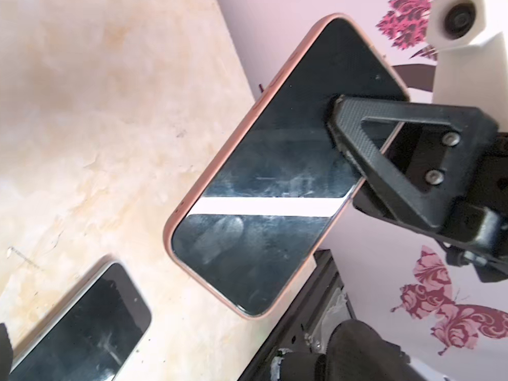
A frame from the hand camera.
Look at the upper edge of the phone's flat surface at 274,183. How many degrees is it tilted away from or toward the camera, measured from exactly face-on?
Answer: Toward by 13°
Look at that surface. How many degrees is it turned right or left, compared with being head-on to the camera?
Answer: Right by 33°
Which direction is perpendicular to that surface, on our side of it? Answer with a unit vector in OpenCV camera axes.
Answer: x=0.49, y=0.21, z=-0.85
